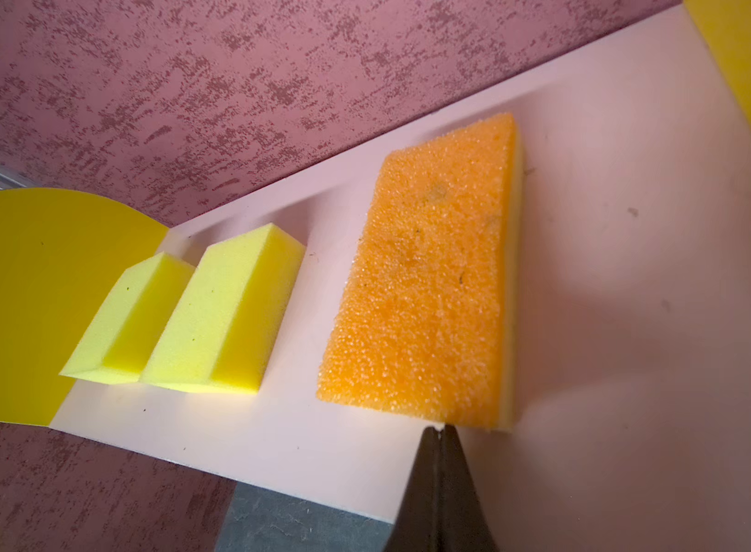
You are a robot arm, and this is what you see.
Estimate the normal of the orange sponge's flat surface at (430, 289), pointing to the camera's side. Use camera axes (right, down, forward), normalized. [-0.58, -0.44, -0.69]
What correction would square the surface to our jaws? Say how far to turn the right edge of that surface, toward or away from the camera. Turn it 27° away from the camera.
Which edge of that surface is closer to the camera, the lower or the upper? The lower edge.
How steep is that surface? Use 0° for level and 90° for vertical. 2°.
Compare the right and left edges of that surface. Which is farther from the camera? The left edge.
